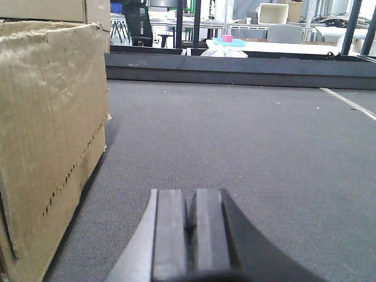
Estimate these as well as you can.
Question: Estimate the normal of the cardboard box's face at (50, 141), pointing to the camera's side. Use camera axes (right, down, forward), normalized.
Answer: (1.00, 0.02, 0.06)

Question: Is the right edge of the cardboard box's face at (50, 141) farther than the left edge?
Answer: Yes

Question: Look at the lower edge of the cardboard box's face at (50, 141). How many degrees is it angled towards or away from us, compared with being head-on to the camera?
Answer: Away by 5 degrees

